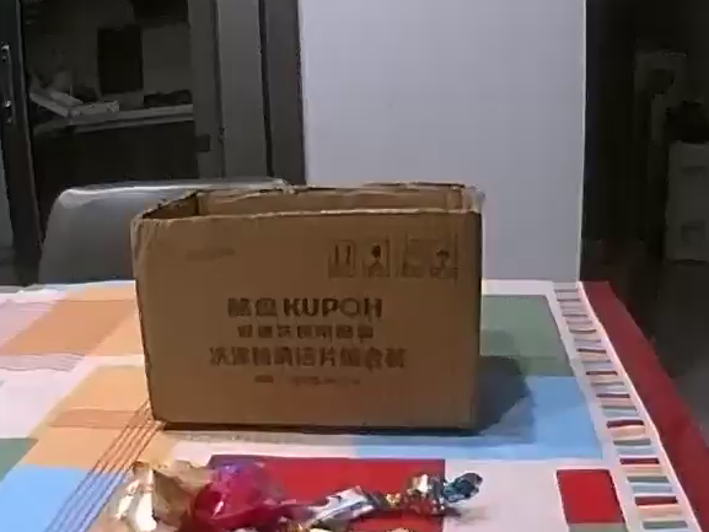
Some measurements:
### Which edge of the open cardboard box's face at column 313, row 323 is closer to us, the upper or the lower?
Upper

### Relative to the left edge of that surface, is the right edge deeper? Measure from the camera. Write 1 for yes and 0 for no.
0

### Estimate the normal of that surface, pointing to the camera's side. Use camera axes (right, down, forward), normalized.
x=-0.12, y=0.25, z=-0.96

